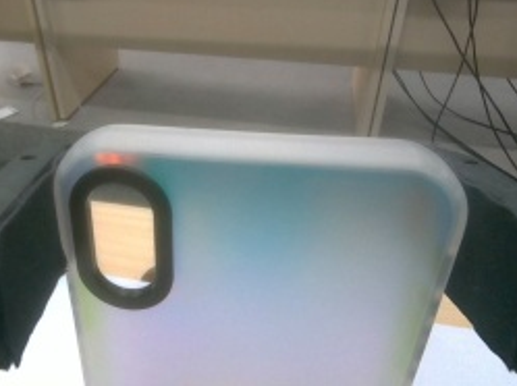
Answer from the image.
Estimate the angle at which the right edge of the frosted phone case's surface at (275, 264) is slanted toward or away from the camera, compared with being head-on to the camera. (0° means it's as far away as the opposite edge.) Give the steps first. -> Normal (right, down, forward): (0.04, 0.49, -0.87)
Result: 5° away.
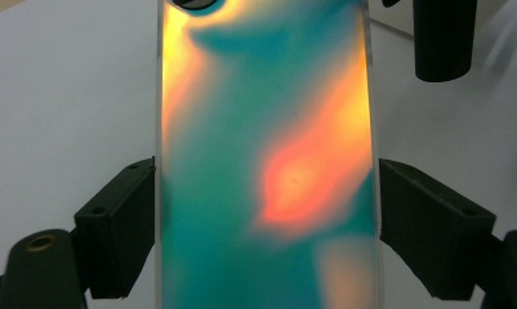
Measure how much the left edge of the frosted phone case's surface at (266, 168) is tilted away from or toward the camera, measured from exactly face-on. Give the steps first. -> Normal (right, down, forward): (0.08, -0.05, -1.00)
Result: 6° toward.
